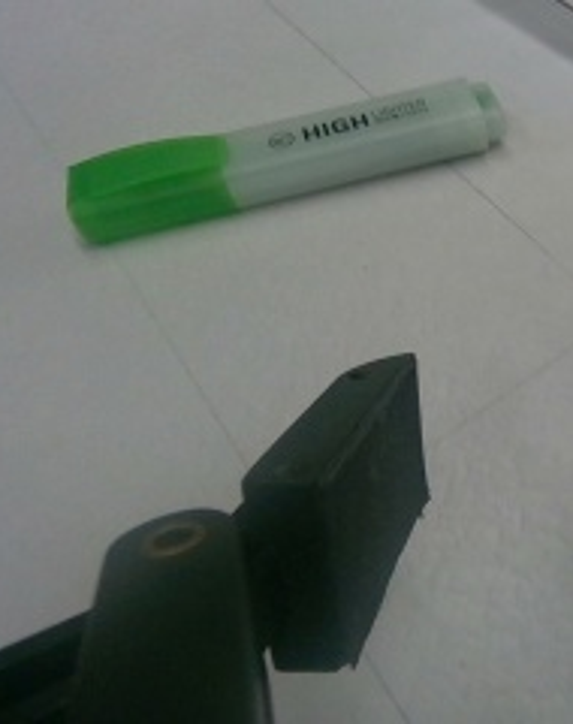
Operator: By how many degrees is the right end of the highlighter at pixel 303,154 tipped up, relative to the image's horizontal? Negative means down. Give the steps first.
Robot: Ends: right 500,105; left 70,211
Result: 14
